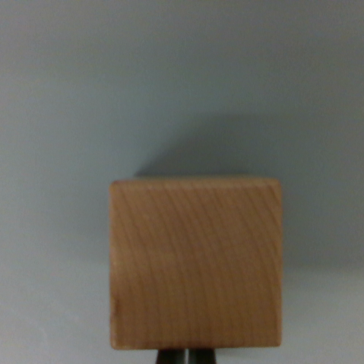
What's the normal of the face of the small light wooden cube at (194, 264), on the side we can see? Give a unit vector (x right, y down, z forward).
[-0.03, 0.07, -1.00]

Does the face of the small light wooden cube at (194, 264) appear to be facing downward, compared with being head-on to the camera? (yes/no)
Yes

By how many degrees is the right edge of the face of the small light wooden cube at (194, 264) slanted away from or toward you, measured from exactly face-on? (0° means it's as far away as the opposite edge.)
0 degrees

